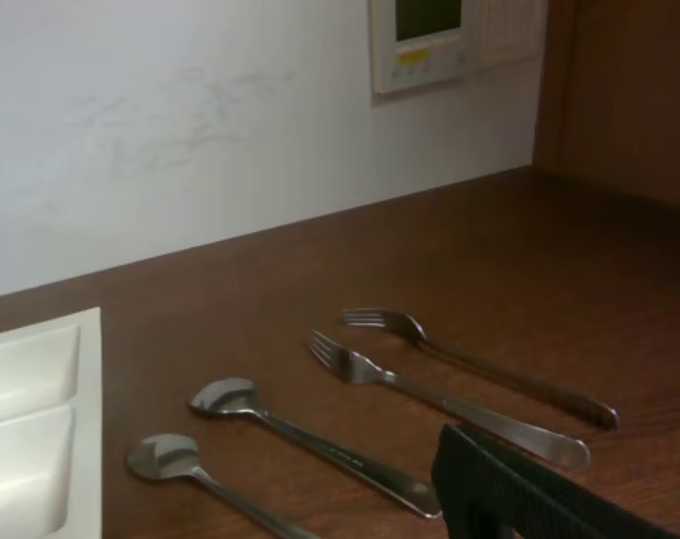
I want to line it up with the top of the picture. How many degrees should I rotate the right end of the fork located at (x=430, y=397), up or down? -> Turn it up by 22 degrees.
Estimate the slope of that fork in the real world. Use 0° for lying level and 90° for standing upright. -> 0 degrees.
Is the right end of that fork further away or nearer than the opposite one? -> Nearer.
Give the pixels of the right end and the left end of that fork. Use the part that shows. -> (x=590, y=461) and (x=307, y=347)
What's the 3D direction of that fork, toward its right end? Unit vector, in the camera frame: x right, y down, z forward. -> (0.84, 0.22, -0.50)
